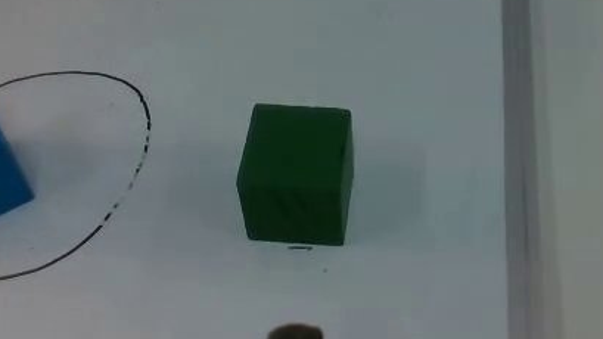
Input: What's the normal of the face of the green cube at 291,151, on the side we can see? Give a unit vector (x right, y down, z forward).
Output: x=-0.09, y=-0.60, z=-0.80
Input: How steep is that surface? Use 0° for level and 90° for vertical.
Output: 2°
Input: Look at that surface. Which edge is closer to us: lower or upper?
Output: lower
